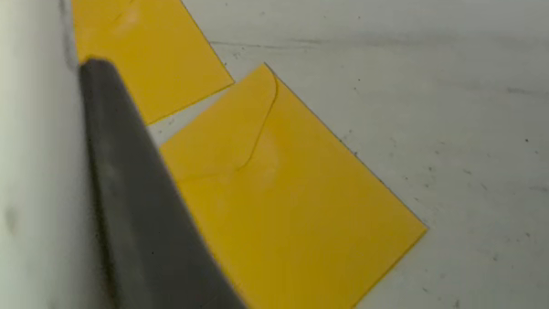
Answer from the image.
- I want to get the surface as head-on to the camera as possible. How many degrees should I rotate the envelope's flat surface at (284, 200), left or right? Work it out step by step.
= Normal (right, down, forward): [0.06, -0.46, -0.89]
Result: turn it left by 5°
